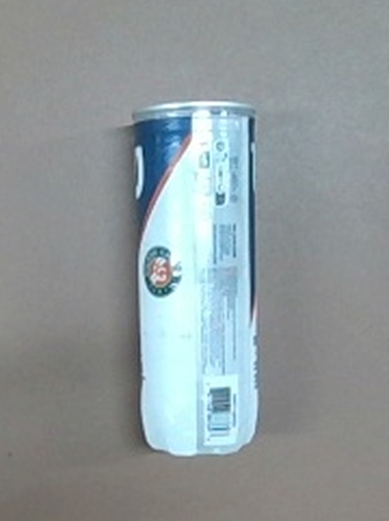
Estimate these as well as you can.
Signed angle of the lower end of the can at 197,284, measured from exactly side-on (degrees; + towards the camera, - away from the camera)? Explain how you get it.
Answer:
Ends: lower 203,454; upper 189,103
Axis, upper to lower (right, down, forward): (0.04, 1.00, 0.05)
Result: -4
